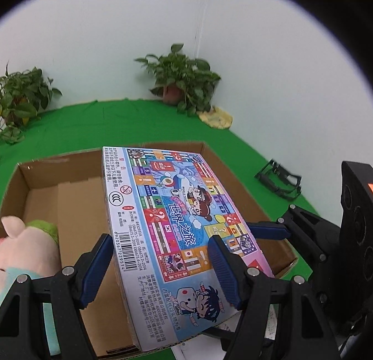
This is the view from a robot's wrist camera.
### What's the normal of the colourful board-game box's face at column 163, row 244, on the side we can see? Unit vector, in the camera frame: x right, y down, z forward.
x=0.36, y=-0.64, z=-0.68

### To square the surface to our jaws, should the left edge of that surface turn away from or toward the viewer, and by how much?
Turn it away from the viewer by 14°.

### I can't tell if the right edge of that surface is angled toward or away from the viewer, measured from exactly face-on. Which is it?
Away from the viewer.

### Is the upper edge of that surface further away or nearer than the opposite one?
Further away.

